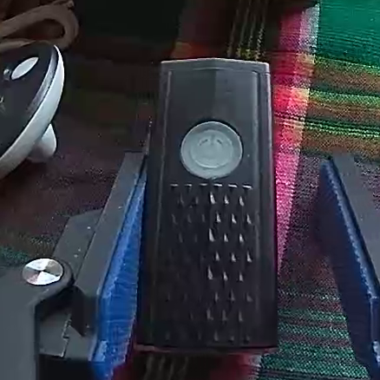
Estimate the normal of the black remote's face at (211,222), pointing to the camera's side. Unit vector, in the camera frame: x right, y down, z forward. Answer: x=-0.07, y=-0.24, z=-0.97
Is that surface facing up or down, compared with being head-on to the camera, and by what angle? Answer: Up by 10 degrees.
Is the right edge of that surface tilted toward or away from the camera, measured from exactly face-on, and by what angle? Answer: Toward the camera by 2 degrees.
